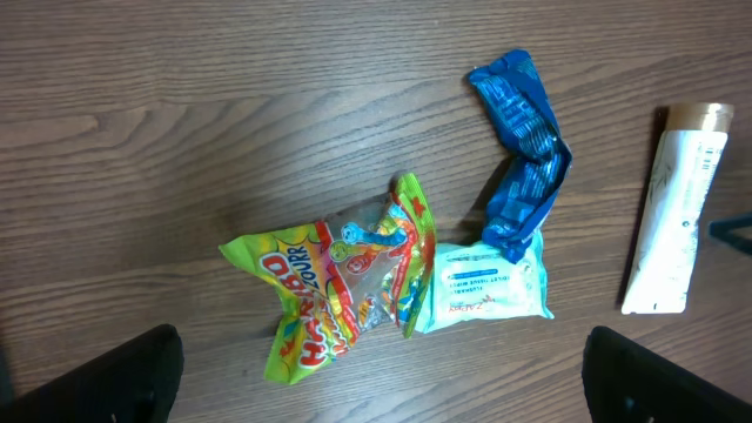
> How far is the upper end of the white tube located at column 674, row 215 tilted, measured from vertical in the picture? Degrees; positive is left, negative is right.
-13
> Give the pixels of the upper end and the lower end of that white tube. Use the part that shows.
column 699, row 103 and column 649, row 321
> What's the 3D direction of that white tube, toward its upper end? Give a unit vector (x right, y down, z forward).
x=0.10, y=-0.98, z=-0.16
